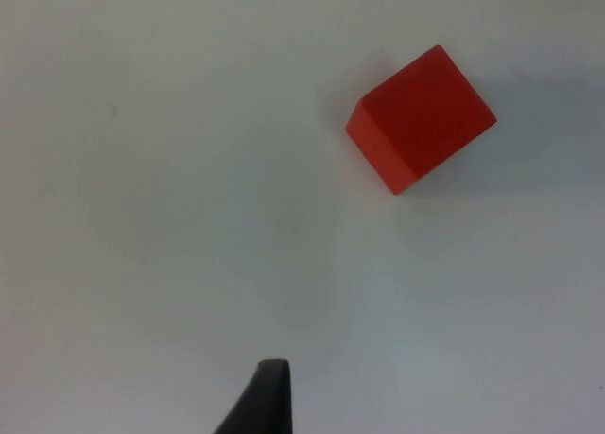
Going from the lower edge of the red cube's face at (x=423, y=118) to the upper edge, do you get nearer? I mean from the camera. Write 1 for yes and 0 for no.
0
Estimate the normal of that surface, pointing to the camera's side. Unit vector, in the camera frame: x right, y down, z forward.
x=0.06, y=-0.16, z=-0.99
